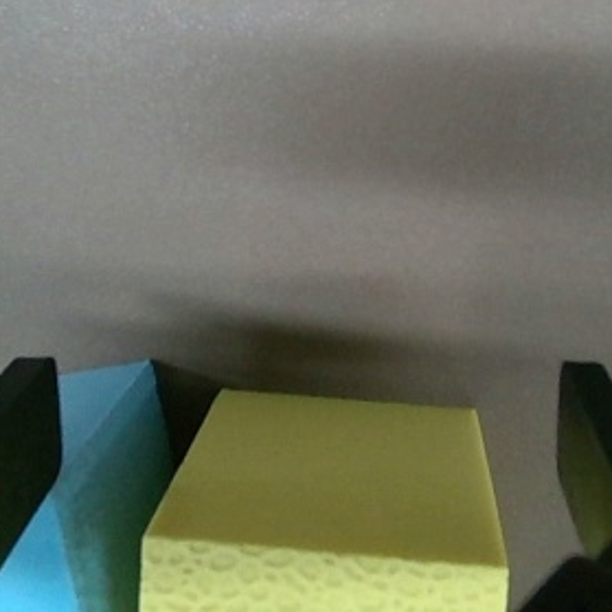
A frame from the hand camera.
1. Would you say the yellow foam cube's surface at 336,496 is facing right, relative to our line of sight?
Yes
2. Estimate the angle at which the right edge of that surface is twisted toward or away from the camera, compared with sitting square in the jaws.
6 deg away
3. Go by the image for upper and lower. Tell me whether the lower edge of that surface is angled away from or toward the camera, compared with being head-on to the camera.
Toward
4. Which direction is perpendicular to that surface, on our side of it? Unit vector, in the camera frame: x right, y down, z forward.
[0.07, -0.95, -0.30]
